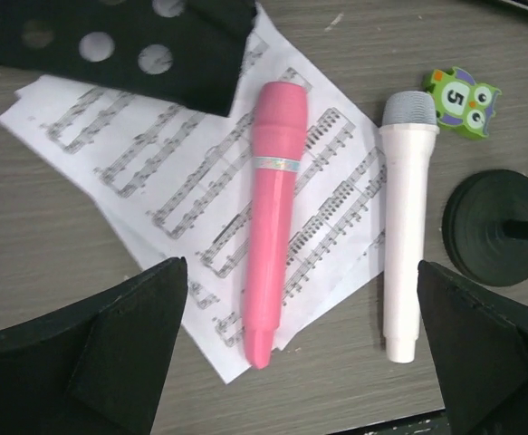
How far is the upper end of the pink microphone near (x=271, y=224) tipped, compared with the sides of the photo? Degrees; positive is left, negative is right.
-6
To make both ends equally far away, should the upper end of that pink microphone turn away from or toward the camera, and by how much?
Turn it away from the camera by 7°.
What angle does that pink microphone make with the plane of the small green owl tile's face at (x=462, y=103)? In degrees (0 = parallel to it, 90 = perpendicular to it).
4°.
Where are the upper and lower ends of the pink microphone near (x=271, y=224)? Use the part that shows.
(x=285, y=82) and (x=256, y=368)
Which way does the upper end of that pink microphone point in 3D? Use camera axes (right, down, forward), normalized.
x=0.10, y=-0.99, z=-0.09
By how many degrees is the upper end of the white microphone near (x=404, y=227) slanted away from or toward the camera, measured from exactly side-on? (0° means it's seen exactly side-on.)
Toward the camera by 7°.
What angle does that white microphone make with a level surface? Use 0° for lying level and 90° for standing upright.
5°.
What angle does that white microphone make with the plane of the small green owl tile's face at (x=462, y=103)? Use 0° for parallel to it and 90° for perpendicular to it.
4°.
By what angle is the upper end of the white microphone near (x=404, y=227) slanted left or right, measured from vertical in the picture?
Right by 2°.
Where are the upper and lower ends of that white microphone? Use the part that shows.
(x=410, y=91) and (x=398, y=362)
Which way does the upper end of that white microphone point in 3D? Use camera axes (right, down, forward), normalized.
x=0.01, y=-1.00, z=-0.09
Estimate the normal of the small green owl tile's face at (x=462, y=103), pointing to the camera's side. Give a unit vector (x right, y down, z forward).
x=0.06, y=0.02, z=-1.00
